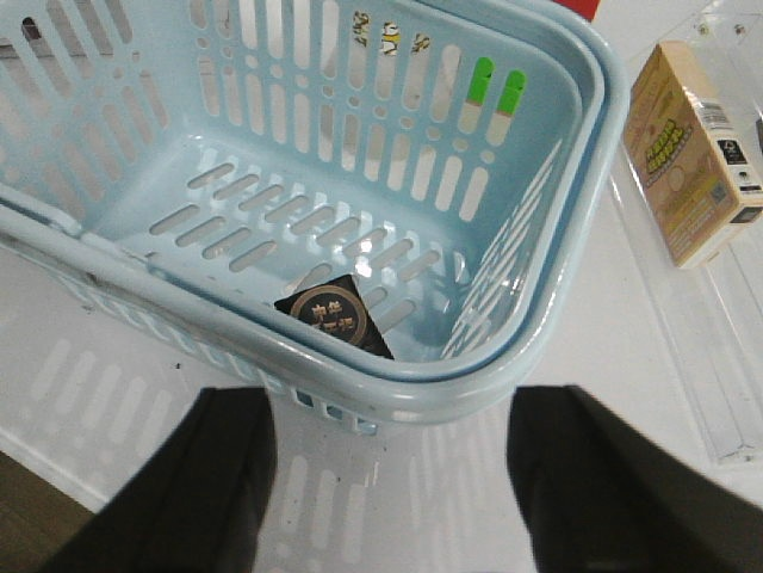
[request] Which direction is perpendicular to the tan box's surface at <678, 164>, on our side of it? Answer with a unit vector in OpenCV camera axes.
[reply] x=-0.99, y=0.05, z=-0.14
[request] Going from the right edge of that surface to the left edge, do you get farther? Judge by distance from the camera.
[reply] yep
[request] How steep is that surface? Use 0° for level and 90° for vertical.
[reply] 89°
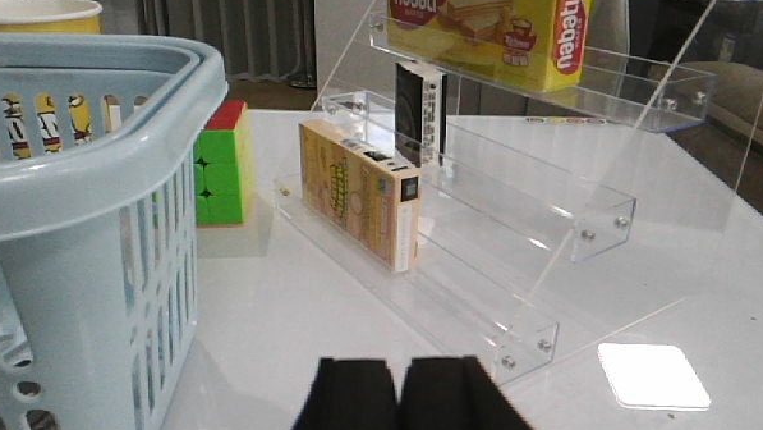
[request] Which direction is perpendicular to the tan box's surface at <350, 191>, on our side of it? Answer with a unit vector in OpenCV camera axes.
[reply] x=-0.83, y=0.20, z=-0.52
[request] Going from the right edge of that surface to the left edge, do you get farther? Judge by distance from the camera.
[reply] yep
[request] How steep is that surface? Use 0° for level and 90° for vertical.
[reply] 89°
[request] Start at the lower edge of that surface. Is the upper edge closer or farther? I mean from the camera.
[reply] closer
